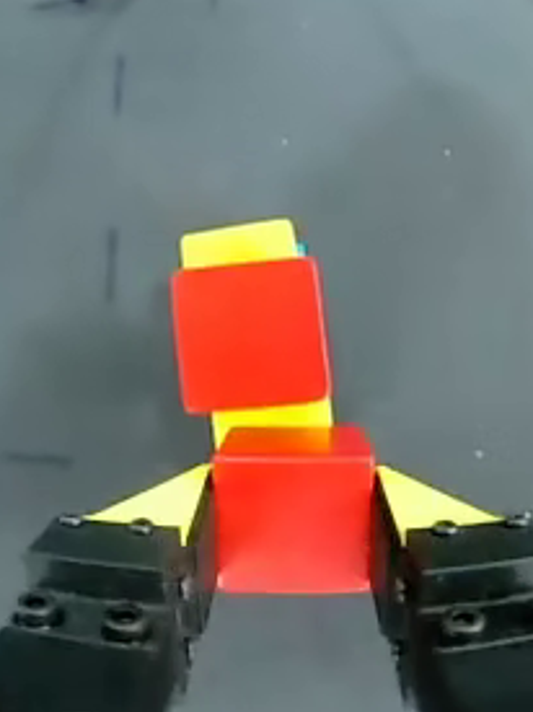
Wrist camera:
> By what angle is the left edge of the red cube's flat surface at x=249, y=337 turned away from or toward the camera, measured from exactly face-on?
5 degrees away
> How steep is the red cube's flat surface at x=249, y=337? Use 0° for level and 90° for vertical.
1 degree
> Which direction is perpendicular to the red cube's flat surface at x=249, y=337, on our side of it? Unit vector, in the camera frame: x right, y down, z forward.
(-0.06, 0.01, -1.00)
